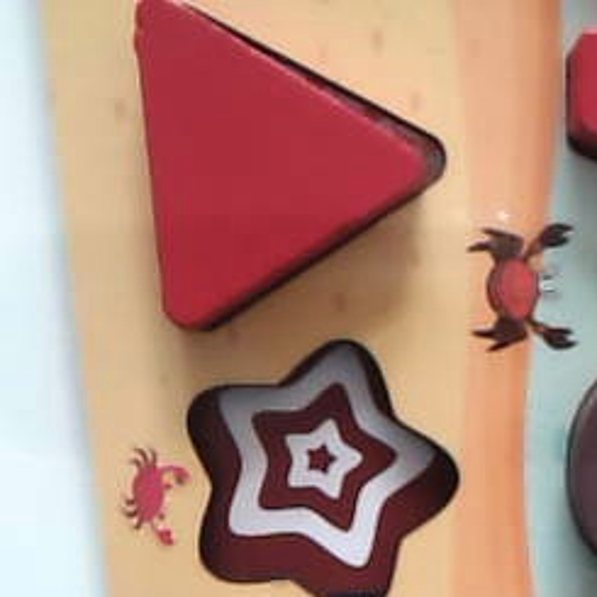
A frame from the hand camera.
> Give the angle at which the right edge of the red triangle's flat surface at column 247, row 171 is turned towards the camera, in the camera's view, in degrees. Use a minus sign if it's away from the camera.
6
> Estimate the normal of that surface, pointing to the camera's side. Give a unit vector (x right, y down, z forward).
(-0.07, 0.02, -1.00)
